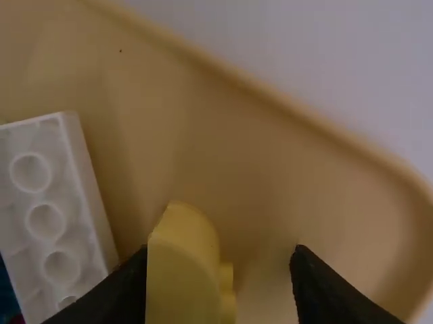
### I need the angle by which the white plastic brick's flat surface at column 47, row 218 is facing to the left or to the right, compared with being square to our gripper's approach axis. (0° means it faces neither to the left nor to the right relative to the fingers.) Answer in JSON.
{"direction": "left", "degrees": 1}

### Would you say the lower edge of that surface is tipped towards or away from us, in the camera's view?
Away.

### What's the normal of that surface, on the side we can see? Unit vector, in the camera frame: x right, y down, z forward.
[-0.04, 0.12, -0.99]

